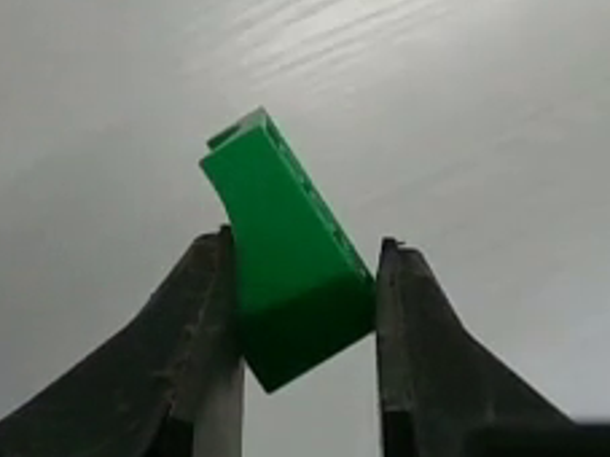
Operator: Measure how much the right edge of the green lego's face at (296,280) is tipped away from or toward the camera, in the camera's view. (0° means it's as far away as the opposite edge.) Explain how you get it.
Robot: Normal (right, down, forward): [0.03, 0.20, -0.98]
Result: Away from the camera by 2°.
